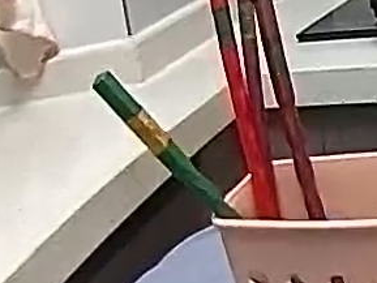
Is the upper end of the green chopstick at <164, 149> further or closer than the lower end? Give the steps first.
Ends: upper <97, 76>; lower <234, 221>
Axis, lower to upper (right, down, forward): x=-0.66, y=-0.68, z=-0.33
Result: Closer.
